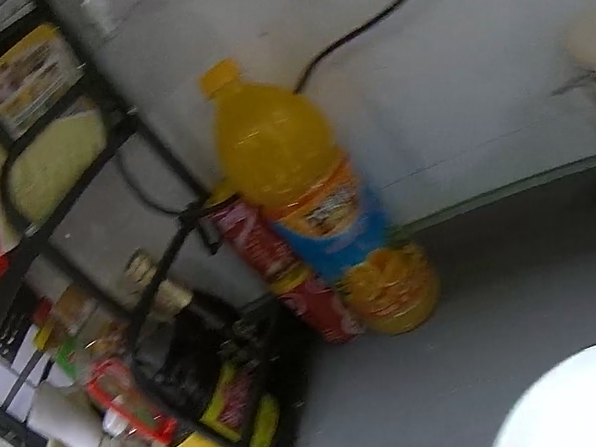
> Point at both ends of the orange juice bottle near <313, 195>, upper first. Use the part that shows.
<214, 65> and <419, 324>
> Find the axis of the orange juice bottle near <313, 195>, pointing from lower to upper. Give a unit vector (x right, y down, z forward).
x=-0.64, y=-0.73, z=-0.23
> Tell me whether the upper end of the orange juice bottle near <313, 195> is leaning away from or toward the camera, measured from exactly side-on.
toward
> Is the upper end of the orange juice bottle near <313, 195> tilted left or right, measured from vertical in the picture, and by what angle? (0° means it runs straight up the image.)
left by 38°
